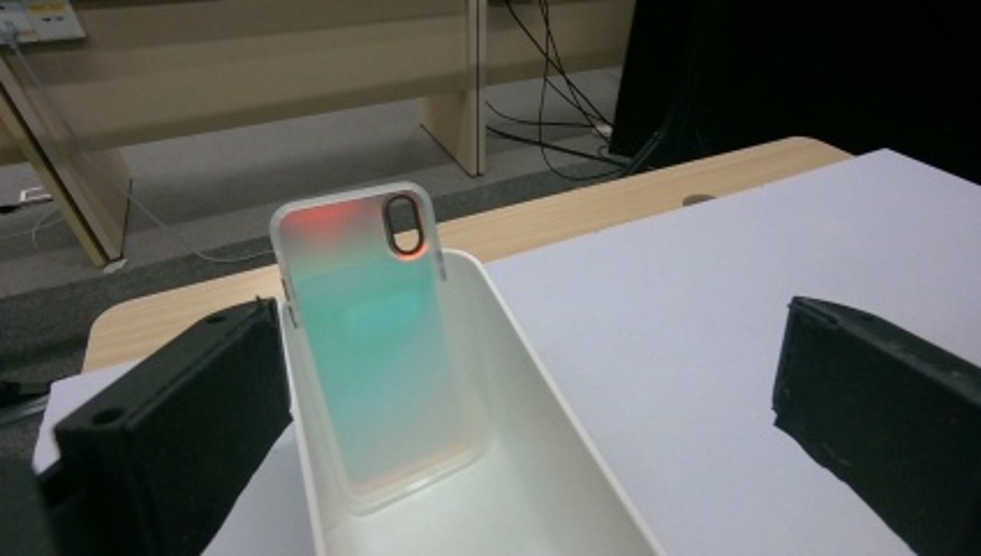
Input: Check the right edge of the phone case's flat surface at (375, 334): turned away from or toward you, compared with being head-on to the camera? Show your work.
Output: Normal (right, down, forward): (0.43, 0.25, -0.87)
Result: Away.
